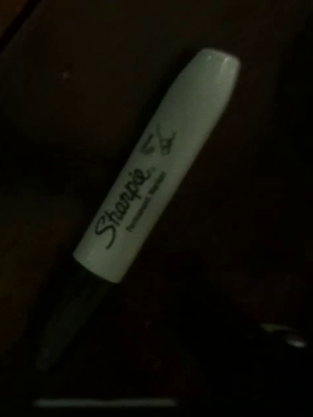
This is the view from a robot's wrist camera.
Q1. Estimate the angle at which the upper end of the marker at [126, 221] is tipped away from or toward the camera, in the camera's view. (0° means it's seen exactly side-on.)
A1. Toward by 10 degrees

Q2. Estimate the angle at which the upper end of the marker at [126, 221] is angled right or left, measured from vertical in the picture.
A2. Right by 30 degrees

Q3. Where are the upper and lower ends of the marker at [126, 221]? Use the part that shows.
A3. [225, 52] and [39, 369]

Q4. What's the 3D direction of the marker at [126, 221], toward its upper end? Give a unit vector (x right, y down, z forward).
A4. x=0.48, y=-0.87, z=-0.10

